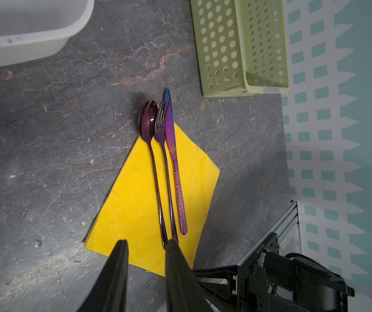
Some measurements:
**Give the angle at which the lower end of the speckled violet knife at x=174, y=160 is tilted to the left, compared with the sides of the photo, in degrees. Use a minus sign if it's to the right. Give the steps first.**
Ends: lower x=184, y=234; upper x=165, y=89
Result: -8

